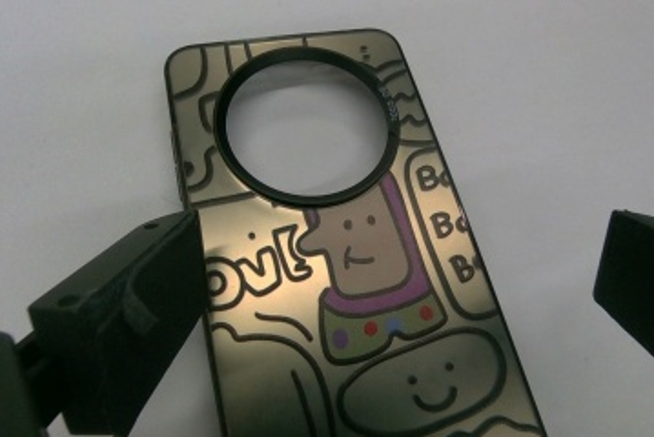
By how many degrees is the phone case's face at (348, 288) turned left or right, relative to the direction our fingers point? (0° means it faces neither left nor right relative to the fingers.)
11 degrees right

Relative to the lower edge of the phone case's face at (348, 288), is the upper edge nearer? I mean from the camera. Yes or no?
No

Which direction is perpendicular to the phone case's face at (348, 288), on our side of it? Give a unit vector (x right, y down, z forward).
[0.08, -0.34, -0.94]

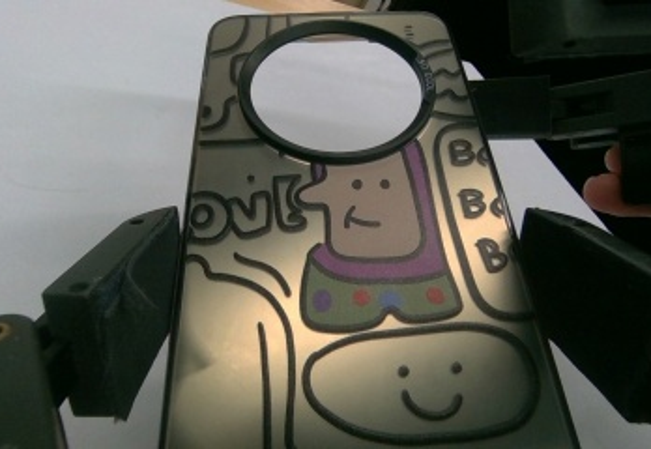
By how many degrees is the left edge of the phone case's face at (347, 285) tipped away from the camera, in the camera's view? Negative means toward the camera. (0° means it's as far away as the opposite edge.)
-4

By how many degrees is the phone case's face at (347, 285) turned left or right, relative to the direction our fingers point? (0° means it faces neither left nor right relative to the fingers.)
2 degrees left

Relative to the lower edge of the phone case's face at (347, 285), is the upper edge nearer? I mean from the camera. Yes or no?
No

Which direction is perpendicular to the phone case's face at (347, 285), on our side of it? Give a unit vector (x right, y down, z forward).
[0.02, -0.44, -0.90]

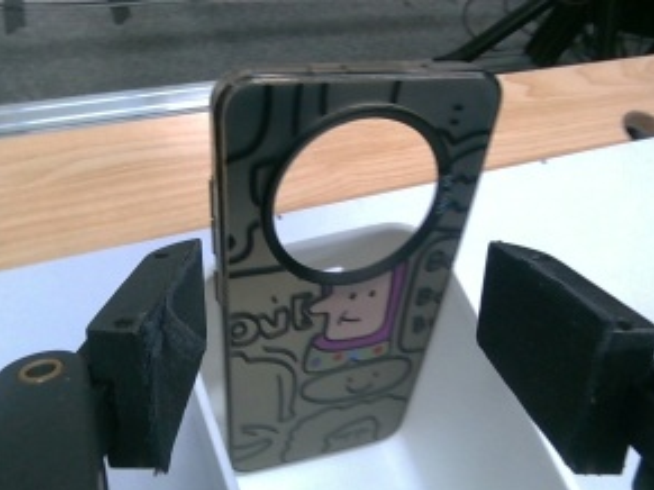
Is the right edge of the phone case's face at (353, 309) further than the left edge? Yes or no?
Yes

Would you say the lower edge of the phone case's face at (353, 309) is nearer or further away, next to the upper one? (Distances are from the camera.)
Further away

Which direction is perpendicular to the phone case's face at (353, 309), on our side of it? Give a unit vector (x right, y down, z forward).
[0.32, 0.56, -0.77]

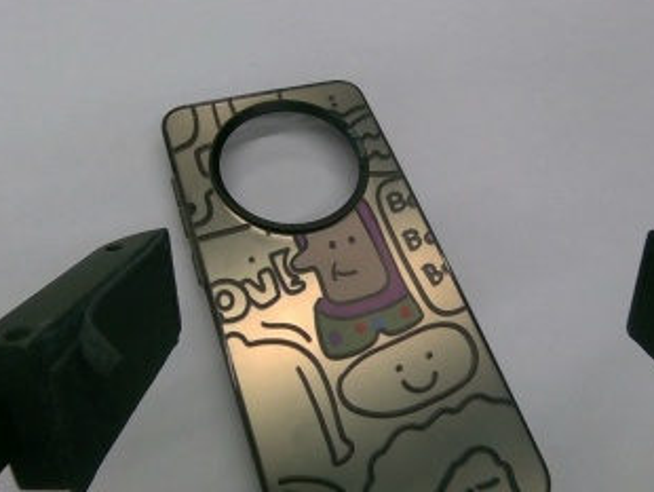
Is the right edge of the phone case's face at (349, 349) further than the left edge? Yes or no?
Yes

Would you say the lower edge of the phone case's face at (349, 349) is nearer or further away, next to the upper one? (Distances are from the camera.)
Nearer

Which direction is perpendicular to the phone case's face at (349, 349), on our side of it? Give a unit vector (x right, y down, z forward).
[0.11, -0.42, -0.90]

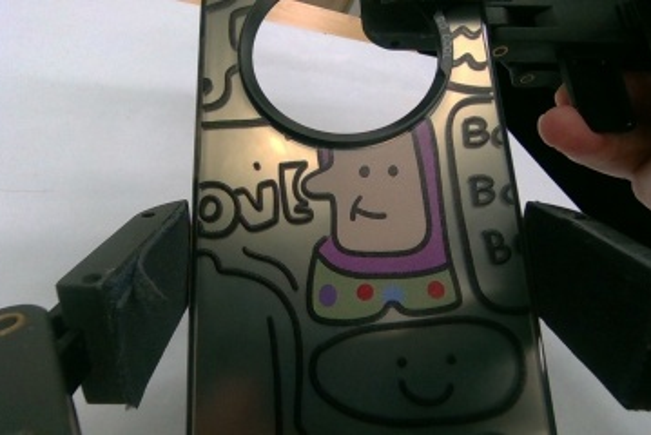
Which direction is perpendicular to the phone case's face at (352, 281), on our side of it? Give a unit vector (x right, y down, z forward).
[0.00, -0.22, -0.97]

